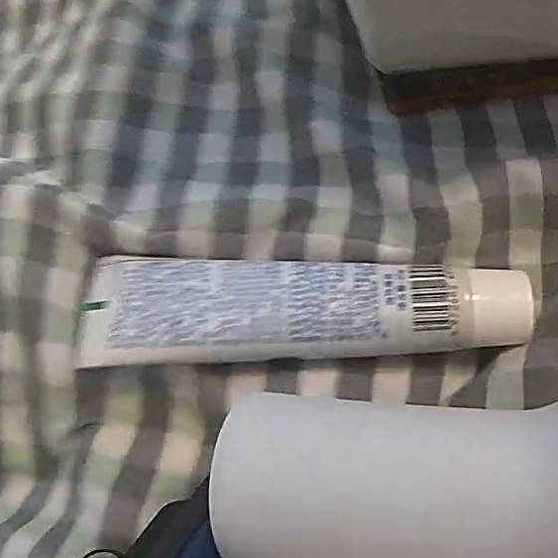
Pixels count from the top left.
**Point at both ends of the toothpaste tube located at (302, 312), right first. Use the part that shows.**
(535, 309) and (73, 310)

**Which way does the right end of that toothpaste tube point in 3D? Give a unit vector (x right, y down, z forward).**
x=0.99, y=0.00, z=-0.16

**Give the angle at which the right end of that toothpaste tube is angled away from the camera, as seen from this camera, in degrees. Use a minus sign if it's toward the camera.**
-8

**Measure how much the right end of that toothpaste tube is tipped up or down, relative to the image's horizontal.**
0 degrees

